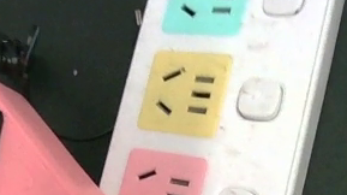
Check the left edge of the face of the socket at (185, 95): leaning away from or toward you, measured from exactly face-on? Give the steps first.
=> Normal (right, down, forward): (-0.34, -0.39, -0.86)
Result: Away from me
